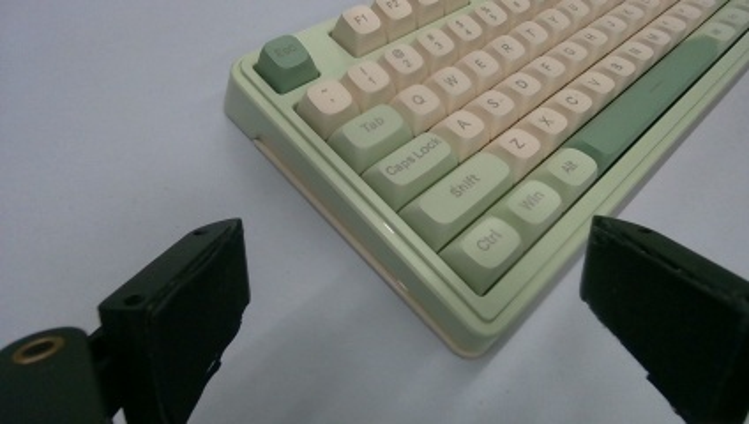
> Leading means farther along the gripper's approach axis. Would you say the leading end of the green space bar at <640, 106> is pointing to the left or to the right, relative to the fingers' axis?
right
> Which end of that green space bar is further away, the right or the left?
right
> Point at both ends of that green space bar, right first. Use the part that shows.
<713, 40> and <582, 159>
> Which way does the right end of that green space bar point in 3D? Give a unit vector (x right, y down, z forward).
[0.74, -0.53, 0.41]
